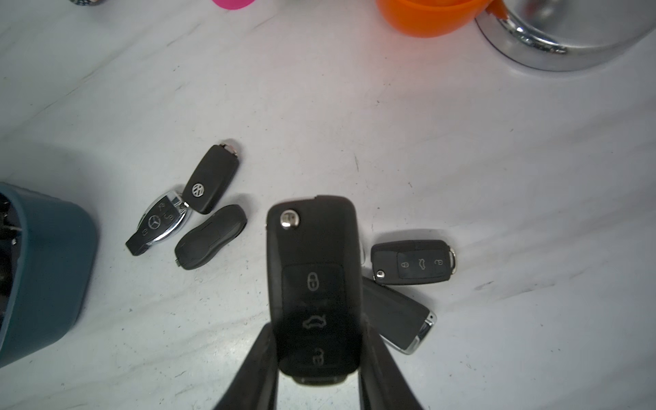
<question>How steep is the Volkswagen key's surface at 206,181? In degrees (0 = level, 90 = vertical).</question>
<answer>3 degrees</answer>
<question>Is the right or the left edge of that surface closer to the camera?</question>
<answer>the right edge</answer>
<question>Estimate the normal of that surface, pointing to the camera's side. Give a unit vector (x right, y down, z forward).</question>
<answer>x=-0.11, y=-0.15, z=-0.98</answer>
